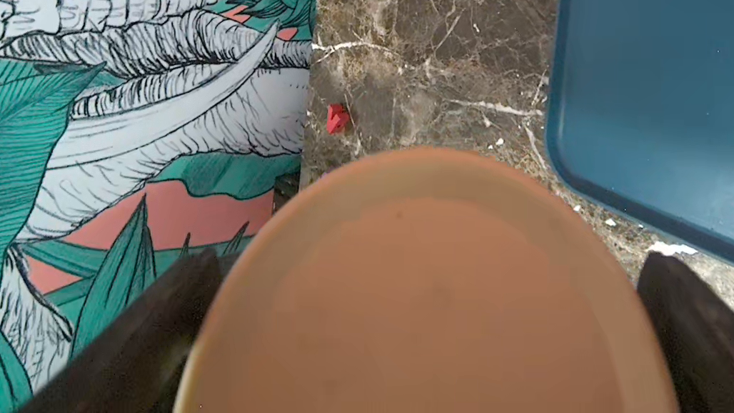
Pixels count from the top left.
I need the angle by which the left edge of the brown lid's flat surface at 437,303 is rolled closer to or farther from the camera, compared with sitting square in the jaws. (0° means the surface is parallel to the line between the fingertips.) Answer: Farther by 5 deg
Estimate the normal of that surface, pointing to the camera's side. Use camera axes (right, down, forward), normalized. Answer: (-0.19, -0.21, -0.96)
